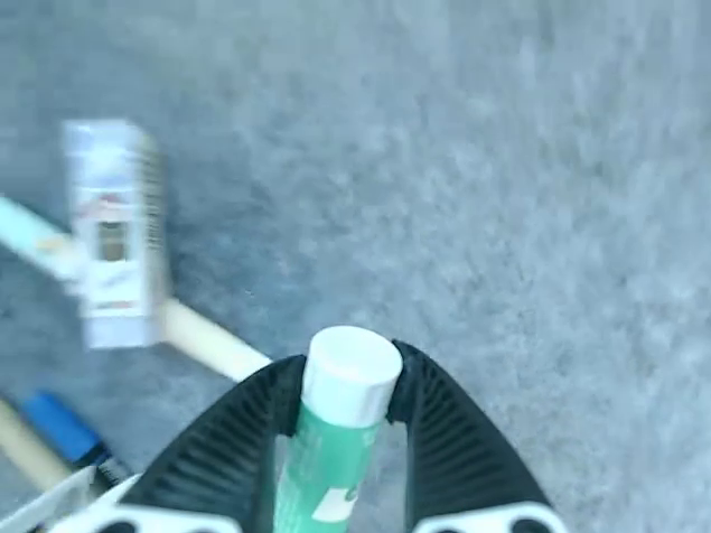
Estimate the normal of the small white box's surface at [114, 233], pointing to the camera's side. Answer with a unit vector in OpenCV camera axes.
(-0.03, 0.05, -1.00)
